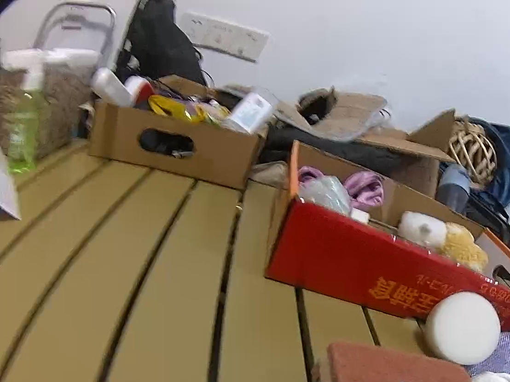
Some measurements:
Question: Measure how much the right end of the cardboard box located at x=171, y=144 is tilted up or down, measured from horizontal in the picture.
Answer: Down by 15 degrees.

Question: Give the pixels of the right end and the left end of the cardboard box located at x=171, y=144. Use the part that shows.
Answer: x=253, y=168 and x=89, y=126

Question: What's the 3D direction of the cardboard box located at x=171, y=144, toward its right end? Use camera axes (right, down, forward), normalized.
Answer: [0.94, 0.32, 0.08]

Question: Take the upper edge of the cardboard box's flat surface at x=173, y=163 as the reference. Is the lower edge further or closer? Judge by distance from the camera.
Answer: Further.

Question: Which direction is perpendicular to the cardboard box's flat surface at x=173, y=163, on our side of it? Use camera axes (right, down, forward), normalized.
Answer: [-0.04, 0.38, -0.92]

